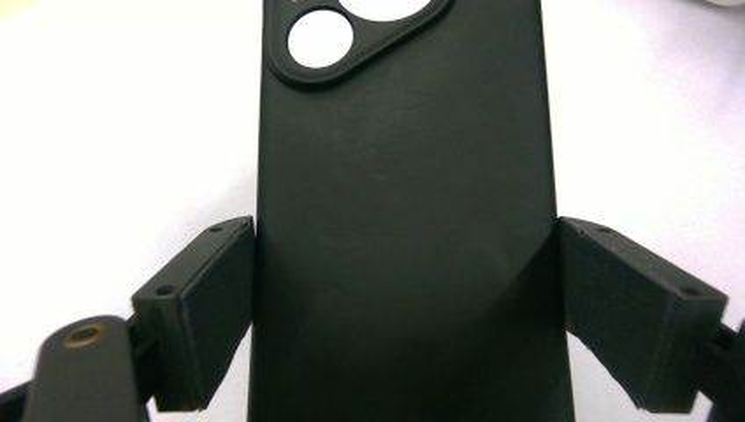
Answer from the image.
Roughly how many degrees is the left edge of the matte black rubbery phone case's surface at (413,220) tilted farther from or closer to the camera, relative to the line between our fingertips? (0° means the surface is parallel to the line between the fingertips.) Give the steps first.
Normal (right, down, forward): x=-0.01, y=-0.09, z=-1.00
Line between the fingertips: x=1.00, y=0.00, z=0.00
Result: farther by 1°

